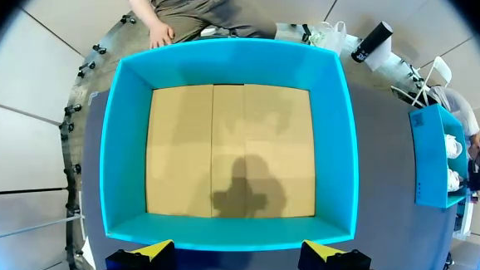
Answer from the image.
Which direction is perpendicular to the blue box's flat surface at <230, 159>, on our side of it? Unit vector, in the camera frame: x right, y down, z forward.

(0.01, -0.23, -0.97)

